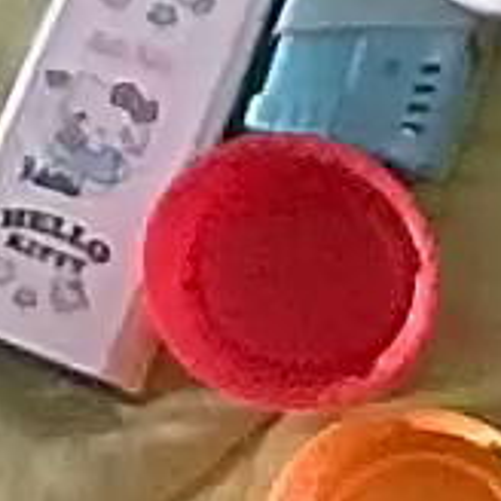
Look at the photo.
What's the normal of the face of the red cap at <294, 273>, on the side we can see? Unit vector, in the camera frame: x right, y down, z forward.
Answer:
[-0.09, 0.07, -0.99]
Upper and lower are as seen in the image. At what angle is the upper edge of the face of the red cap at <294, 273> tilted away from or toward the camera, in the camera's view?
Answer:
5° toward the camera
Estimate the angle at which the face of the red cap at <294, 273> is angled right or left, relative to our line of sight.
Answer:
4° left
